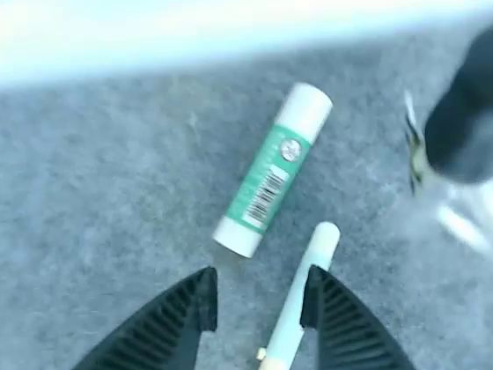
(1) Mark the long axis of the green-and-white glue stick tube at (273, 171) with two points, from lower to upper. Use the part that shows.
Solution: (229, 249) and (318, 89)
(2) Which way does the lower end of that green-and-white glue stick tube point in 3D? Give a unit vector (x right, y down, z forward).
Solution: x=-0.49, y=0.87, z=-0.06
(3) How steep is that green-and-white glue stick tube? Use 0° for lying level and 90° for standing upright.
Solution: 0 deg
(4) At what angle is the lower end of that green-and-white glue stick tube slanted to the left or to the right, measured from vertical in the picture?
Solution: 29 deg left
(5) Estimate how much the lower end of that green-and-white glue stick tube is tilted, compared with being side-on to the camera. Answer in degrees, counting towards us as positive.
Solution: 7
